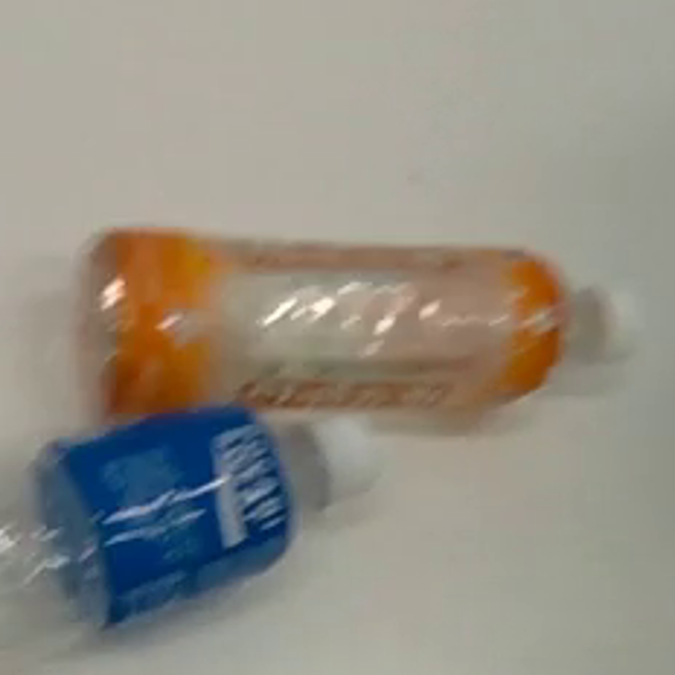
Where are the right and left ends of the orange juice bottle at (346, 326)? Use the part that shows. (621, 328) and (82, 326)
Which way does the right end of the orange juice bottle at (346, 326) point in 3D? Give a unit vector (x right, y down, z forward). [0.92, 0.01, 0.40]
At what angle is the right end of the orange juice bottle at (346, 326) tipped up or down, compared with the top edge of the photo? 0 degrees
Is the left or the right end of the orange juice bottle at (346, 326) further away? right
